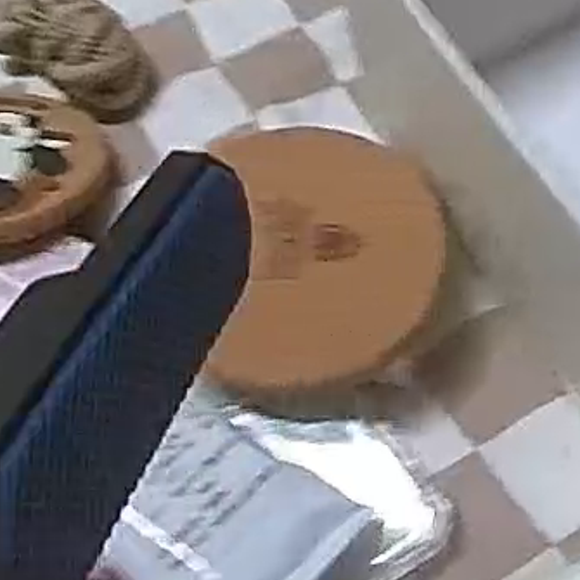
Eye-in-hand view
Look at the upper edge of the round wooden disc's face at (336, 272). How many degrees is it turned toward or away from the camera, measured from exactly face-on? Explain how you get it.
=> Normal (right, down, forward): x=-0.21, y=-0.49, z=-0.84
Result: away by 31 deg
